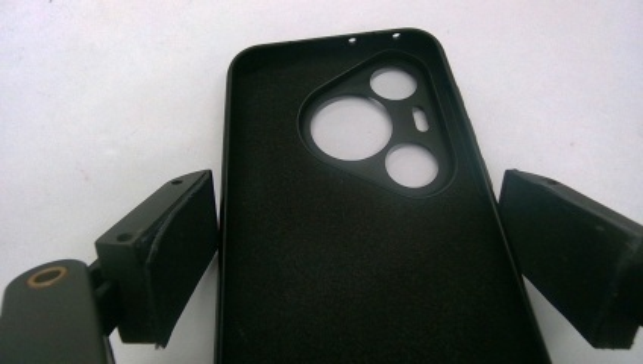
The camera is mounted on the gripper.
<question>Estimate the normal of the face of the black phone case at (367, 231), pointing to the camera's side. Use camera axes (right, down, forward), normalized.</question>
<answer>(-0.06, -0.43, -0.90)</answer>
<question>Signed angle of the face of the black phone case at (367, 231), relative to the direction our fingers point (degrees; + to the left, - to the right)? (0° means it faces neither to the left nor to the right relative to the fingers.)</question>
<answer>5</answer>
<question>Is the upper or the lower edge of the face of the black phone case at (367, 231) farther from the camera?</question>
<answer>the upper edge</answer>
